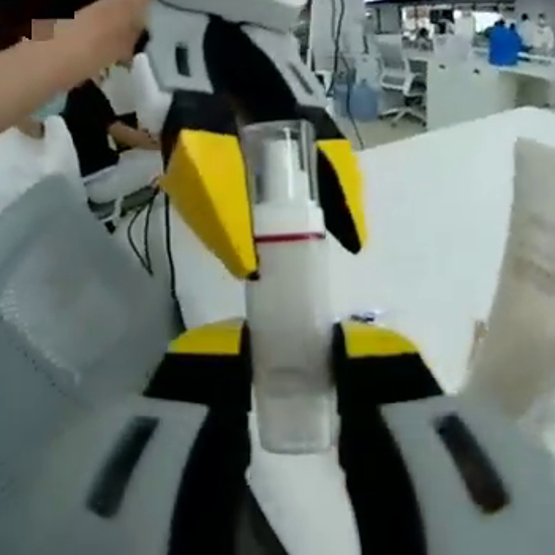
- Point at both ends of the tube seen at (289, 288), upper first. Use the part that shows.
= (286, 121) and (294, 453)
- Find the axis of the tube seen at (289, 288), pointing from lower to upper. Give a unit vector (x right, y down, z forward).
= (-0.02, -1.00, -0.07)
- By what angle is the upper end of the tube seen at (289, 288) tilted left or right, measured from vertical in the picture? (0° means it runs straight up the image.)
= 1 degree left
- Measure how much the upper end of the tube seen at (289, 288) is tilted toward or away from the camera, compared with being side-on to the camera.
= 8 degrees toward
